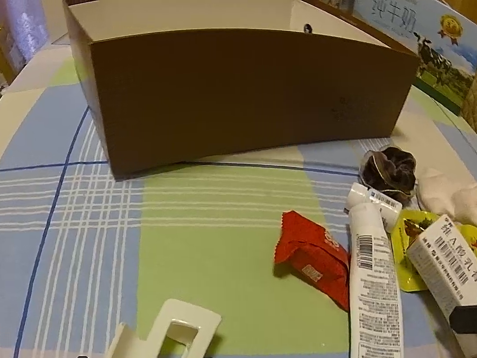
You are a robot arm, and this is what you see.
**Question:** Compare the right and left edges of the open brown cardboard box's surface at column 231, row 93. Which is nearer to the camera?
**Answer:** Left

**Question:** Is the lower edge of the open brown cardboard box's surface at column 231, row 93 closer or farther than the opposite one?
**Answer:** Farther

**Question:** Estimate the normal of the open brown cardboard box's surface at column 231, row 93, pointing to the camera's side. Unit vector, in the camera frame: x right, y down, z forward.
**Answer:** x=0.43, y=0.65, z=-0.62

